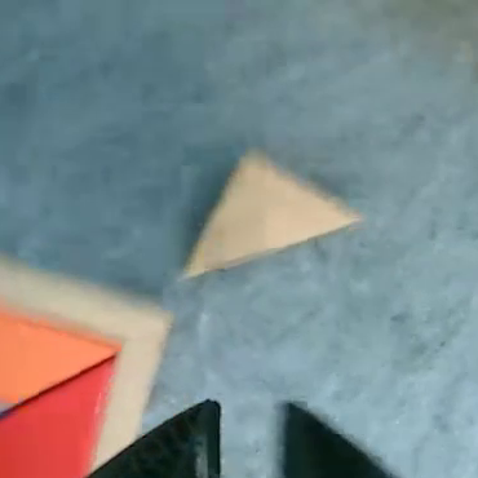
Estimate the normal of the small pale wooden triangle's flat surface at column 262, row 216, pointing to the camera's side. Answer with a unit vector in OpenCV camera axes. (0.02, 0.08, -1.00)
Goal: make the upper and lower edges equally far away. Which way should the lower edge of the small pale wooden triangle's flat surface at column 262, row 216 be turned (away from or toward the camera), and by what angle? turn it toward the camera by 2 deg
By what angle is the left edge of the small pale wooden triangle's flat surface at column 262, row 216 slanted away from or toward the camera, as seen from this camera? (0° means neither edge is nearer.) toward the camera by 3 deg
